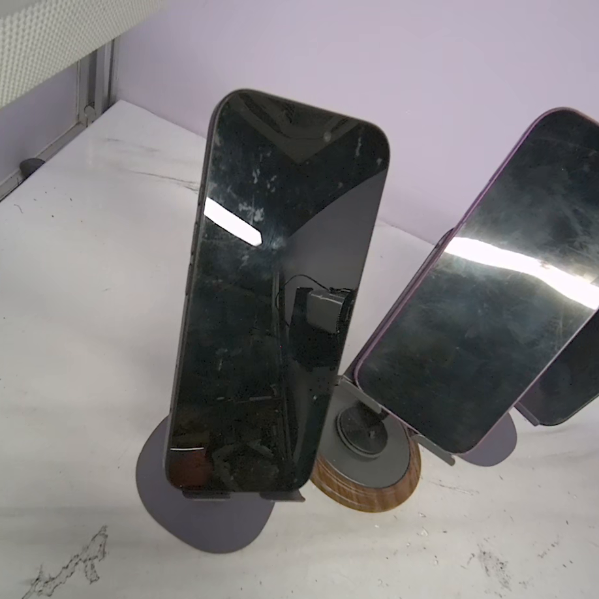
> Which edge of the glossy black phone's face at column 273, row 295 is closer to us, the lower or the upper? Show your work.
Normal (right, down, forward): x=0.42, y=0.17, z=-0.89
Result: Upper
